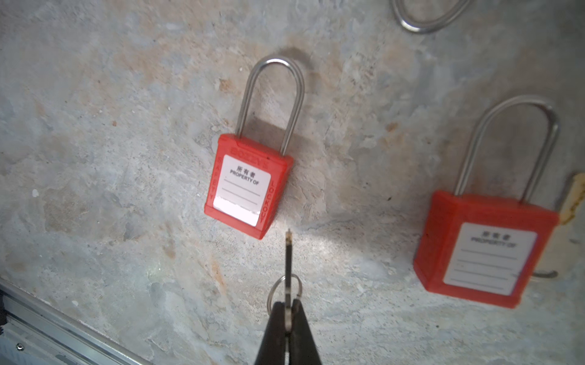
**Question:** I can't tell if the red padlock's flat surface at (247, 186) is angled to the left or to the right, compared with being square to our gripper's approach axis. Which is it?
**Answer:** left

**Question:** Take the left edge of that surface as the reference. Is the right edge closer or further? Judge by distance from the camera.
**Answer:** closer

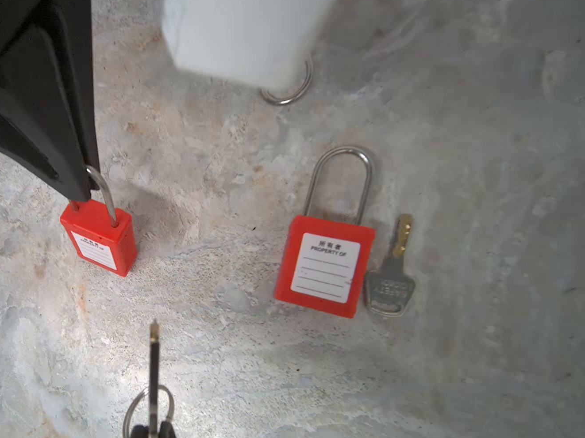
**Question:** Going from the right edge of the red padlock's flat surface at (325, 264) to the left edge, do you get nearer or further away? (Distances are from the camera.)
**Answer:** nearer

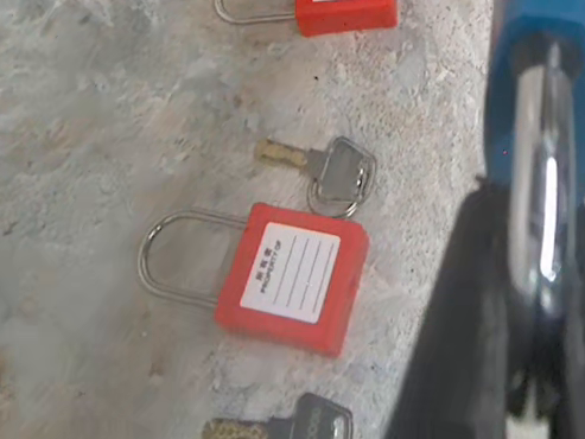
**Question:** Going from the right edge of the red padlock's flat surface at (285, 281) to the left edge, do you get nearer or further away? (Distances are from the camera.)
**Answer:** further away

